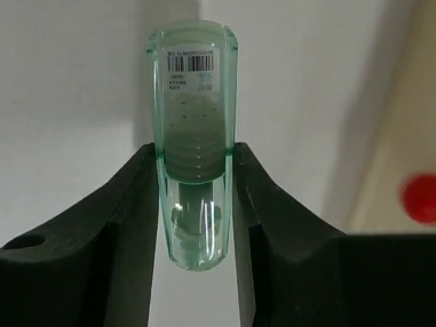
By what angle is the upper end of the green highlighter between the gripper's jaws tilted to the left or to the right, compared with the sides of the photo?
0 degrees.
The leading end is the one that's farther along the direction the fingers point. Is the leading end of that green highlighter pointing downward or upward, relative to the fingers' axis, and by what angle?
Up by 51 degrees.
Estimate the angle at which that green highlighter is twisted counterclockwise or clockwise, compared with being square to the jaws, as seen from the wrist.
CW by 1 degree.
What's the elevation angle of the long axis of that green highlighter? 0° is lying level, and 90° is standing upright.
11 degrees.
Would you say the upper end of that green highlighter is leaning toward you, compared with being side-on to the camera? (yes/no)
Yes.
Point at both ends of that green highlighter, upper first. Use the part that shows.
(195, 21) and (197, 270)
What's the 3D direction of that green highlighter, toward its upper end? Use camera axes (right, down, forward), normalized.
(0.00, -0.94, -0.34)
